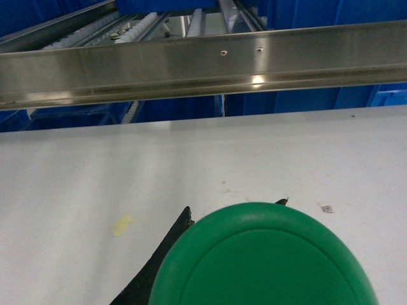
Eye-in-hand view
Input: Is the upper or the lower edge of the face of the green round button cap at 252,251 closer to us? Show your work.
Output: Normal (right, down, forward): x=-0.07, y=-0.63, z=-0.77
Result: Lower.
